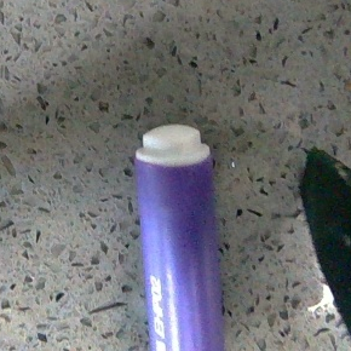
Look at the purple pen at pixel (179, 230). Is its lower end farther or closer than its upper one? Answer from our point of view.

Farther

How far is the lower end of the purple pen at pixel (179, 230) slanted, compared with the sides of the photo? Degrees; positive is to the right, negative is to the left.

4

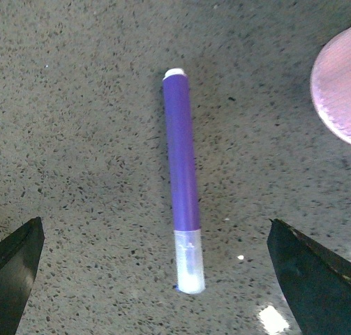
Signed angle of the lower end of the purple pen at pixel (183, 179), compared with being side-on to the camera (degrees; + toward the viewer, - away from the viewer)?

4

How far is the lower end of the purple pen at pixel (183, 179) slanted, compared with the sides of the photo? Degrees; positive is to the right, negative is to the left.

5

